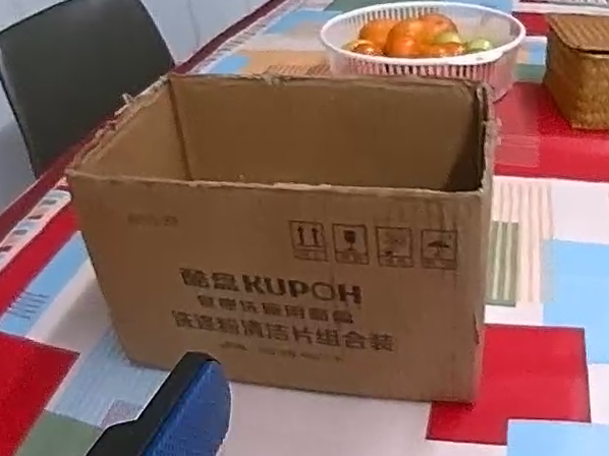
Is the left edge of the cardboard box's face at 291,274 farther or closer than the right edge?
Farther.
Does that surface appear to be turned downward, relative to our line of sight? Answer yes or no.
Yes.
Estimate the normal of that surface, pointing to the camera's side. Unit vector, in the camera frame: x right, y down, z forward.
[-0.27, 0.58, -0.77]
